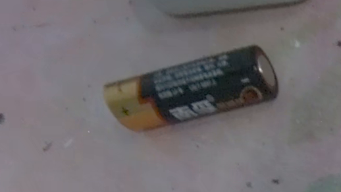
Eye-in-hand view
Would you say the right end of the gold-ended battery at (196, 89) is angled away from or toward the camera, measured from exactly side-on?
Toward.
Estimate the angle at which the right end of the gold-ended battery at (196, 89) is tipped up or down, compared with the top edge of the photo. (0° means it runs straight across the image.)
15° up.
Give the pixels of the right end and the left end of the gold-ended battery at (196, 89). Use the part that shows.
(273, 69) and (111, 112)
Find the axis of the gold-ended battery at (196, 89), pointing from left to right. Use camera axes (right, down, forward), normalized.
x=0.78, y=-0.32, z=-0.54
